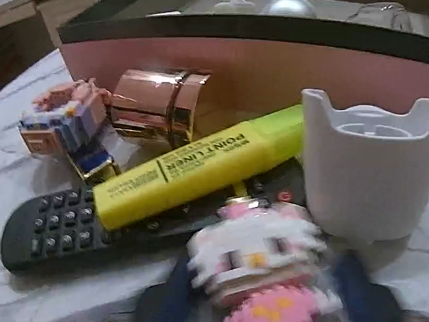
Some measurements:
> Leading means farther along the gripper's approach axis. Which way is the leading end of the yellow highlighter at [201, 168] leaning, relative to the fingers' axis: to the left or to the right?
to the right
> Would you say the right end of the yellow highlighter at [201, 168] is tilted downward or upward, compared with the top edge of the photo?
upward
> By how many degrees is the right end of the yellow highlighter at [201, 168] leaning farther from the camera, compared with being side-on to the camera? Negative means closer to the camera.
9
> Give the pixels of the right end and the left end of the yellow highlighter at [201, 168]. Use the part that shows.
[308, 124] and [97, 214]
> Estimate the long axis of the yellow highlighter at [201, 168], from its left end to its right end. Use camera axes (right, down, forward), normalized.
[0.91, -0.38, 0.18]
